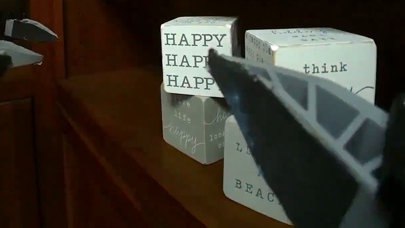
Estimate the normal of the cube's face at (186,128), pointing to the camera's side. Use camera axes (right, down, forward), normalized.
x=-0.73, y=0.26, z=-0.63
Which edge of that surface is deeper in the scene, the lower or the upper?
lower
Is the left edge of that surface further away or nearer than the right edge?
further away
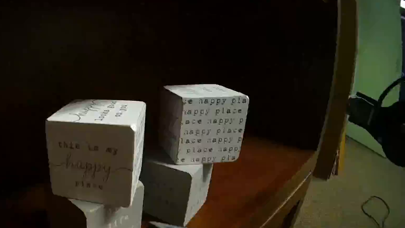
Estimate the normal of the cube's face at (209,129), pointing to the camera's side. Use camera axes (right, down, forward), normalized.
x=0.43, y=0.26, z=-0.87
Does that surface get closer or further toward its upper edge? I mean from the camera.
closer
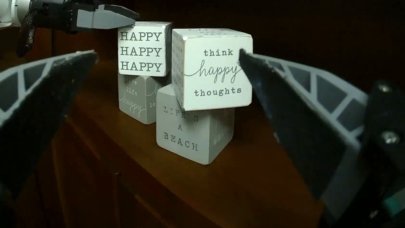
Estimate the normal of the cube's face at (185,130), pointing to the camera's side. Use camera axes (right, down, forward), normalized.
x=-0.50, y=0.36, z=-0.79
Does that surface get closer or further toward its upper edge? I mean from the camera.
closer
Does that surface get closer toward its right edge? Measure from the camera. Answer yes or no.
yes
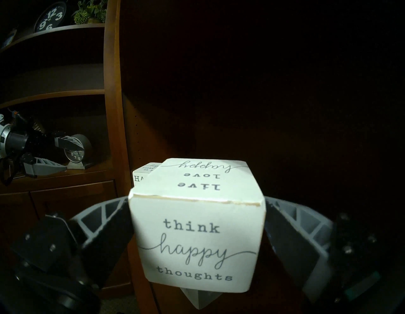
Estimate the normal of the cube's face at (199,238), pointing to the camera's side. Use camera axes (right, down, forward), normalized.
x=-0.10, y=0.26, z=-0.96
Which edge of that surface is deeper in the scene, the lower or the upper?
lower
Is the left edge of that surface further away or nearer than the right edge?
further away
